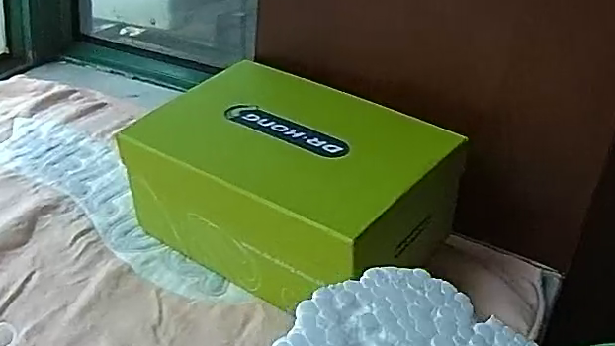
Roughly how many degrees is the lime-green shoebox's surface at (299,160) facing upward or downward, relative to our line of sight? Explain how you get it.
Normal (right, down, forward): (-0.02, -0.82, -0.57)
Result: 56 degrees up

